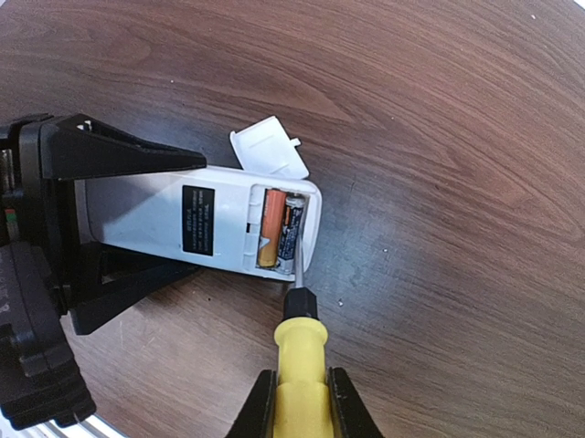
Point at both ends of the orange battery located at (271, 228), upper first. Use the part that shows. (277, 189) and (265, 267)
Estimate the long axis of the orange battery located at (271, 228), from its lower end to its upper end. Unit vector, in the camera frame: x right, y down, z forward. [0.16, -0.93, -0.32]
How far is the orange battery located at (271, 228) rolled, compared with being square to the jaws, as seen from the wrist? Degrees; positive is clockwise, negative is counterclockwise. 11
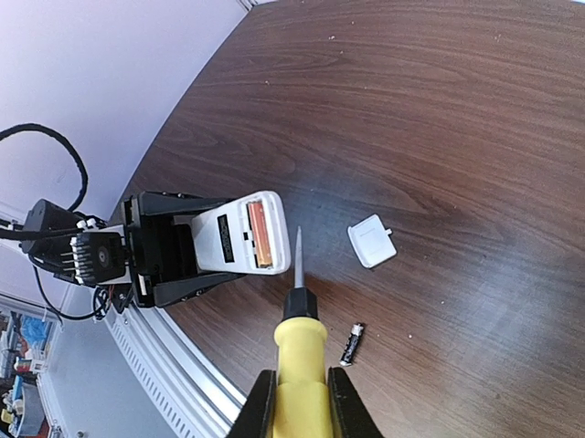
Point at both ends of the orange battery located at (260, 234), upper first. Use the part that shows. (254, 202) and (265, 267)
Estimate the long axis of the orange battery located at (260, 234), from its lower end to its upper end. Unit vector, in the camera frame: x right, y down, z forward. [-0.17, -0.99, 0.02]
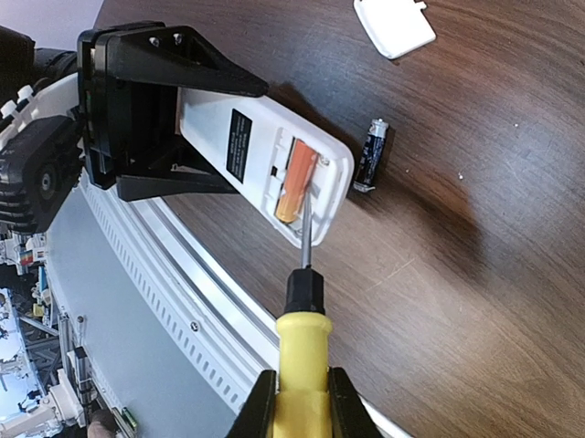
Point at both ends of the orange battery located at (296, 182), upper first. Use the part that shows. (308, 142) and (284, 222)
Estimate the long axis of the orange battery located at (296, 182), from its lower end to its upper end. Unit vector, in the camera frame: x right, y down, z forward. [0.24, -0.74, -0.63]
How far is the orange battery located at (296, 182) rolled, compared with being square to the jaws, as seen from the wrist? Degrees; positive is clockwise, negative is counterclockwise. 16
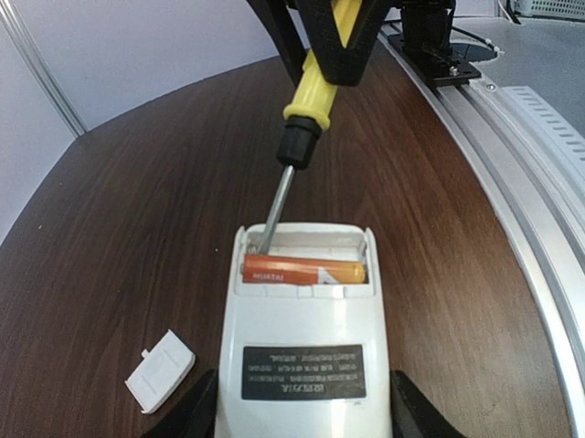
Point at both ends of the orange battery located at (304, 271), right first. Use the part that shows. (365, 273) and (243, 267)
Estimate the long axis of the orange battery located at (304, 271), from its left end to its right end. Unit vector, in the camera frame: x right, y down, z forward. [1.00, 0.05, -0.04]
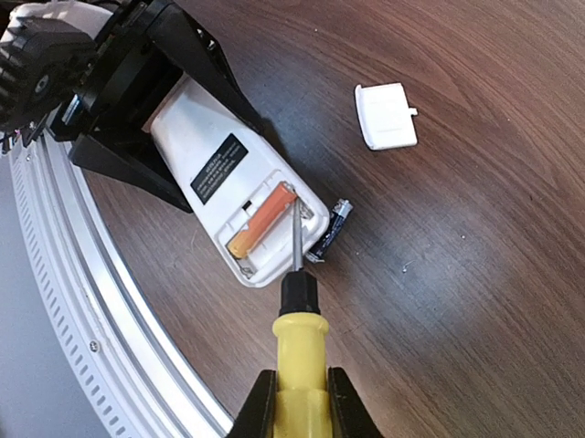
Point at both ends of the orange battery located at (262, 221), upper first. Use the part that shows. (291, 188) and (233, 255)
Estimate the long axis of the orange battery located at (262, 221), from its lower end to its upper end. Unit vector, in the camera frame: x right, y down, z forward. [0.65, -0.72, -0.25]
